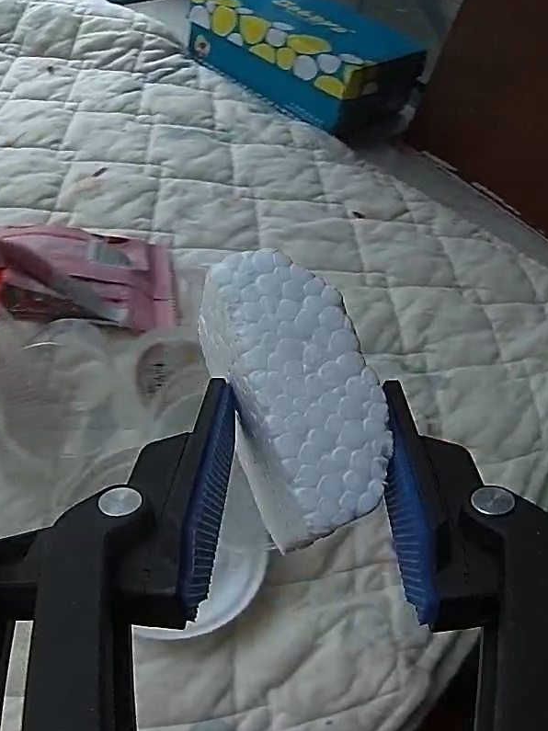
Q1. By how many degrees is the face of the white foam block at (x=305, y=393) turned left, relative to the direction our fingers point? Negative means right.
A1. -6

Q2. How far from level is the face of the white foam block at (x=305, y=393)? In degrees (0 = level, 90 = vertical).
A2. 19 deg

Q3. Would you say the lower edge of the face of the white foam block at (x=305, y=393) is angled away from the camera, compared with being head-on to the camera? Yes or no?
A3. no

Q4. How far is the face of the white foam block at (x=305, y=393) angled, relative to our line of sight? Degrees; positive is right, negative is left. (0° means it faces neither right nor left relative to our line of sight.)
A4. 6

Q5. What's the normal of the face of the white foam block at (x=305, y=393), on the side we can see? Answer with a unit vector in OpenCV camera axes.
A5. (0.05, -0.32, -0.95)

